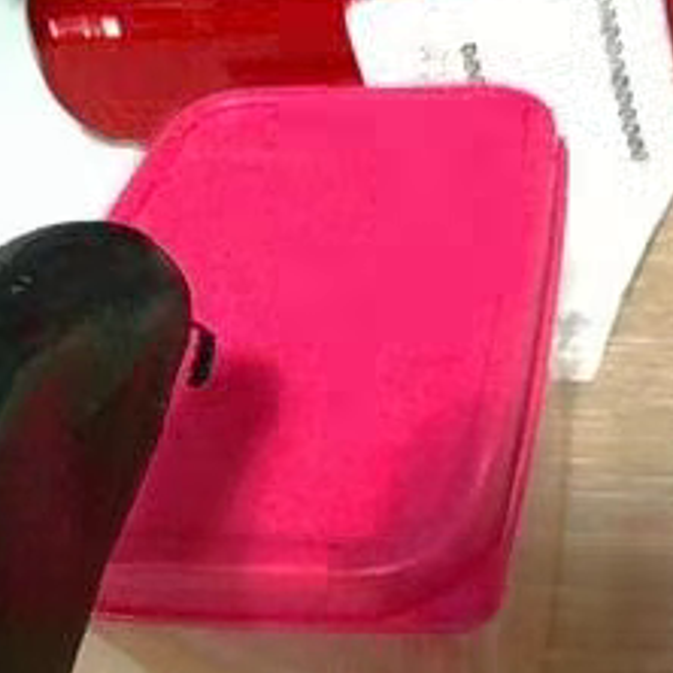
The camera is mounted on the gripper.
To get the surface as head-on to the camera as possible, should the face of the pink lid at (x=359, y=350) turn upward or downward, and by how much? turn it down by 45 degrees
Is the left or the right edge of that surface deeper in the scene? left
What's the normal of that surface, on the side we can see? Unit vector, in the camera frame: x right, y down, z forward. (-0.17, -0.71, -0.68)
